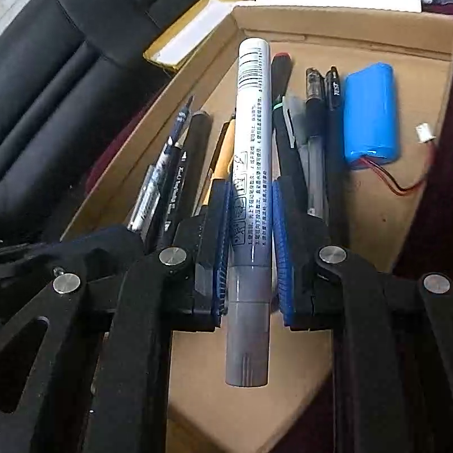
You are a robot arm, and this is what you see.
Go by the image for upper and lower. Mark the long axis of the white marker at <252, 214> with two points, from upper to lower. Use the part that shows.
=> <254, 38> and <247, 387>
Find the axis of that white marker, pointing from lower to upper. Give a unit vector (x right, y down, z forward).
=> (0.05, -0.97, 0.26)
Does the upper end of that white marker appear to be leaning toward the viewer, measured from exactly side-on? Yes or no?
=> No
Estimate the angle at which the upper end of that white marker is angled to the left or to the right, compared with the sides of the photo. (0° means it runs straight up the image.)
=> 1 degree right
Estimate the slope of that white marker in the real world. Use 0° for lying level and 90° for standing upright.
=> 4 degrees
